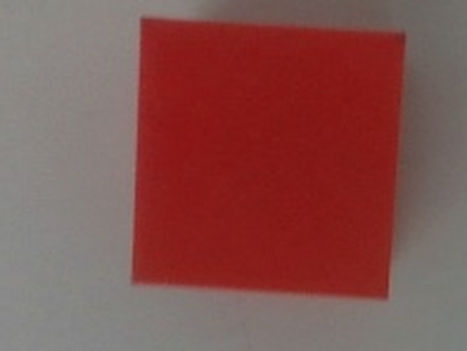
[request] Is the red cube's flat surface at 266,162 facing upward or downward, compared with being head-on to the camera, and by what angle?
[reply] downward by 1°
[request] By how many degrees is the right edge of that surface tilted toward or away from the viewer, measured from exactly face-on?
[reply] toward the viewer by 6°
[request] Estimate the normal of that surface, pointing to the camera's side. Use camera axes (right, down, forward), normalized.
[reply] x=-0.14, y=0.03, z=-0.99
